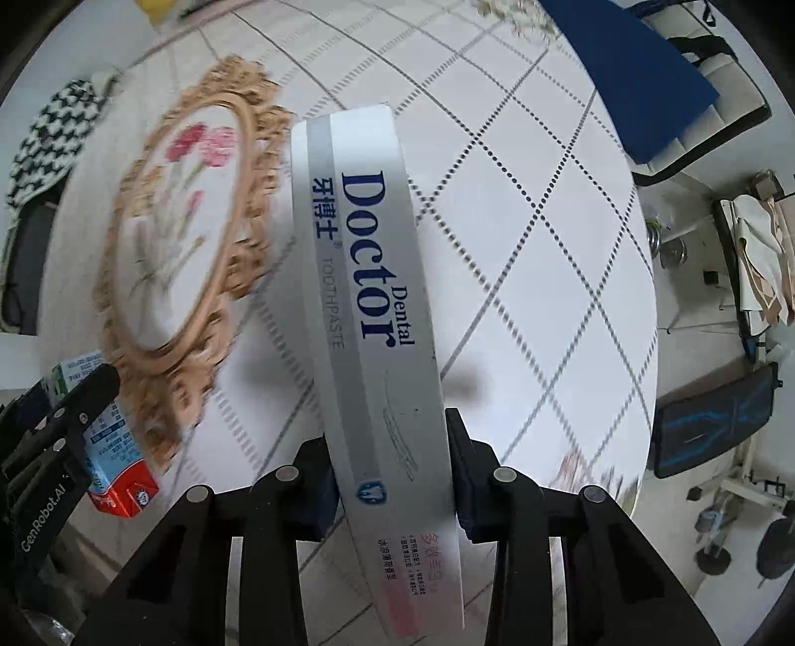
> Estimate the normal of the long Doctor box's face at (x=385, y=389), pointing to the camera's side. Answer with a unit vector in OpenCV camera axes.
(0.08, 0.00, -1.00)
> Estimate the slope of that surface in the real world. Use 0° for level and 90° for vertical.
9 degrees
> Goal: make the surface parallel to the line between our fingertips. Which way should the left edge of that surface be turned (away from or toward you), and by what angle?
turn it 4 degrees away from me
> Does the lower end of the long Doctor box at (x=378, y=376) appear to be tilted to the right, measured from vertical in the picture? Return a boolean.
true
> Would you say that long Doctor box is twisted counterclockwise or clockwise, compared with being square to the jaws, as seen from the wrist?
CCW
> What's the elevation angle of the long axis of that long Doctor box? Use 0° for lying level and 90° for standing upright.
5 degrees
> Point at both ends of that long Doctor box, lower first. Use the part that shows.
(x=426, y=636) and (x=342, y=109)
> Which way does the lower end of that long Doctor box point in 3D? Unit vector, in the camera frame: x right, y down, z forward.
(0.15, 0.99, 0.01)
